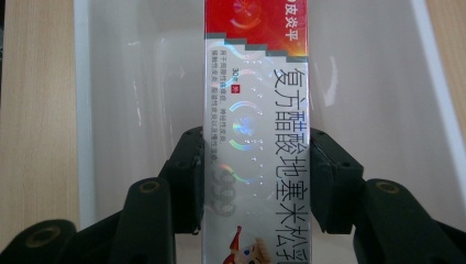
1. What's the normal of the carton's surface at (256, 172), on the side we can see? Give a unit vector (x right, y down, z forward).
[-0.04, -0.09, -0.99]
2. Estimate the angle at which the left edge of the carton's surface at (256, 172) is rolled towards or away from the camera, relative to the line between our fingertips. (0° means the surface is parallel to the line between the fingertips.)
Away from the camera by 3°.
